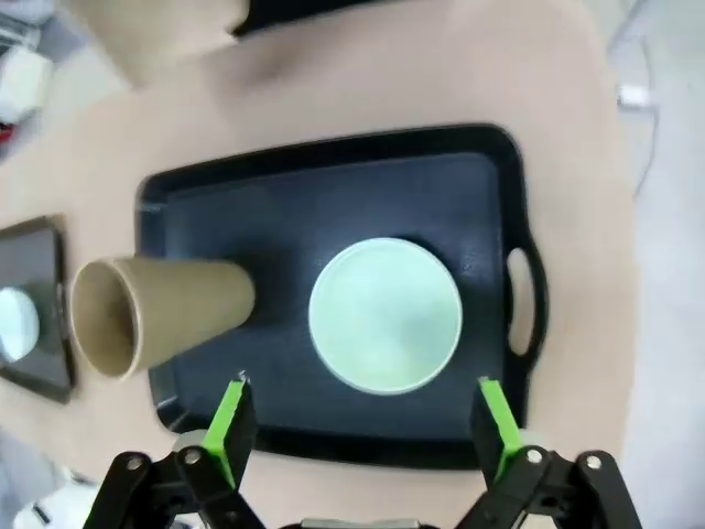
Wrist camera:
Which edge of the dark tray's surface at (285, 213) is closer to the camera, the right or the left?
the right edge

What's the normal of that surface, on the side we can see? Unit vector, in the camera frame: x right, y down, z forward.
(-0.29, 0.03, -0.96)

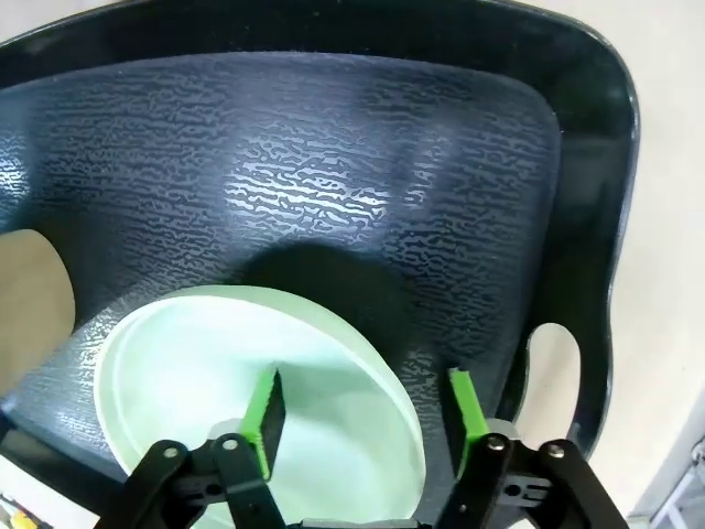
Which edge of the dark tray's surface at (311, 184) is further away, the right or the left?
the left edge

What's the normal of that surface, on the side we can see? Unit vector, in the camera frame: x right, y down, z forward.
(-0.12, 0.29, -0.95)

